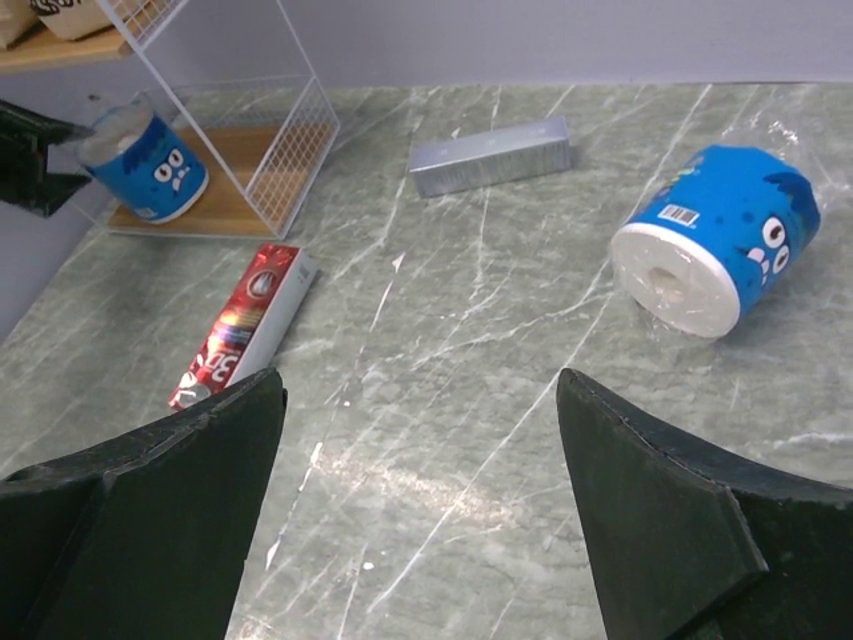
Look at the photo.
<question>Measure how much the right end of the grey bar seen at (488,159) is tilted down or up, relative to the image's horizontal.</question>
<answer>Up by 12 degrees.</answer>
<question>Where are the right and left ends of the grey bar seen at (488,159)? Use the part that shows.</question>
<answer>(569,141) and (410,176)</answer>
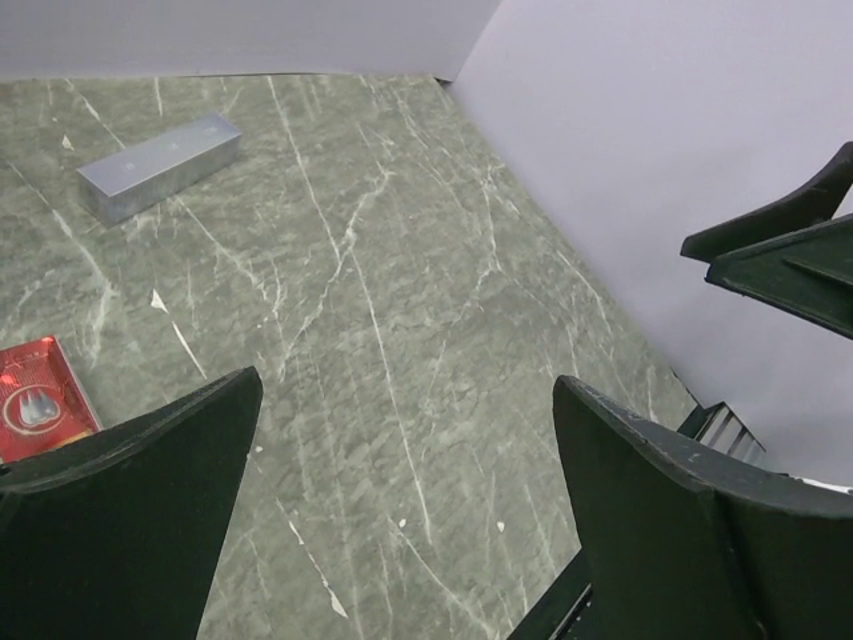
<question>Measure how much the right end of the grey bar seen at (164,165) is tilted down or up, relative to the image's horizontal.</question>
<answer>Up by 27 degrees.</answer>
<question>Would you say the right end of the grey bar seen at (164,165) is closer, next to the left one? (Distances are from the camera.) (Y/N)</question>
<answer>N</answer>
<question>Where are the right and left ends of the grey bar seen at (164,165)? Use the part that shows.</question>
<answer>(238,129) and (85,205)</answer>
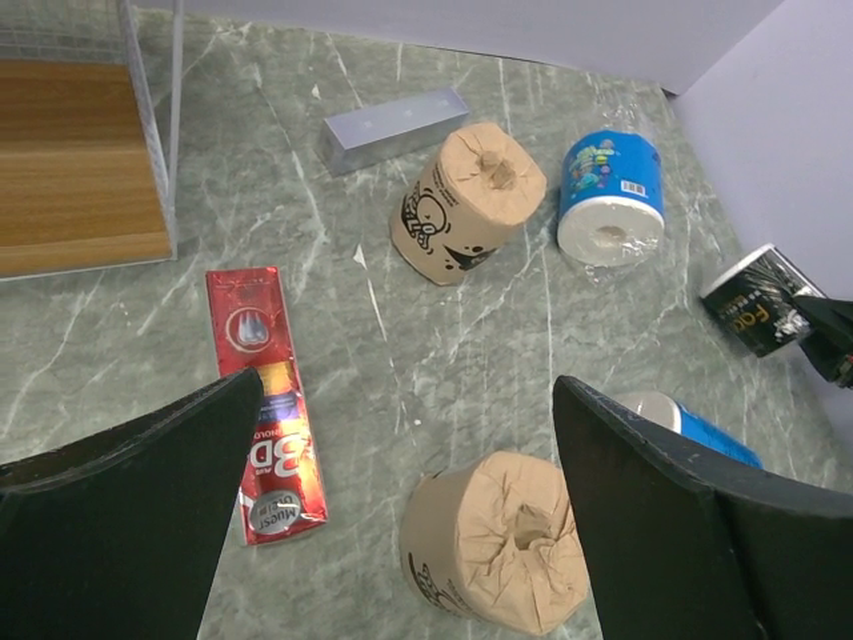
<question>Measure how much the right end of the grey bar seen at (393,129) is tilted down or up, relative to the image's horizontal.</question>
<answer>Up by 18 degrees.</answer>
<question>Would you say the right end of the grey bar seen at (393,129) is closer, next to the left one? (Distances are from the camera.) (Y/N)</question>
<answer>N</answer>
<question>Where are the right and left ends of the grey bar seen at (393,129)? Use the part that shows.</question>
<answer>(468,104) and (319,154)</answer>
